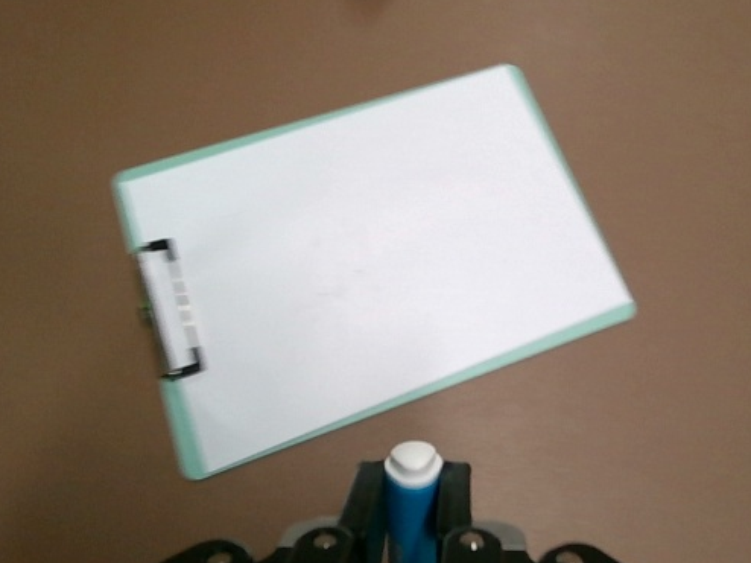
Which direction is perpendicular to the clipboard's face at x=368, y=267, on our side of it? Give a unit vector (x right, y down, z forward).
(-0.05, -0.33, -0.94)
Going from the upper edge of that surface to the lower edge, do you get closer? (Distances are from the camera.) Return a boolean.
true
